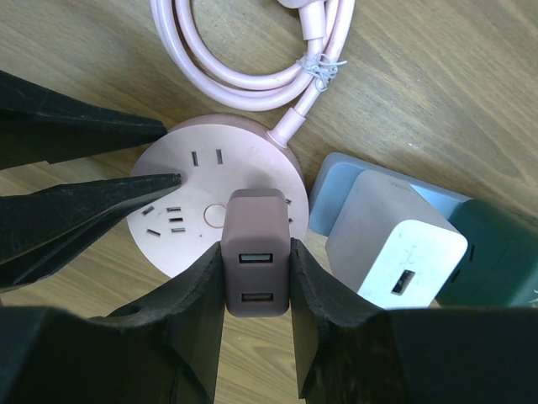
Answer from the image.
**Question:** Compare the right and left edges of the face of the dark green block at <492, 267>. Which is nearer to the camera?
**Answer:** The right edge.

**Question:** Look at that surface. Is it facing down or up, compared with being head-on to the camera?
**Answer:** Up.

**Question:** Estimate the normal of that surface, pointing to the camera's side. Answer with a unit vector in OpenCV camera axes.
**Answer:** [-0.95, -0.27, -0.17]

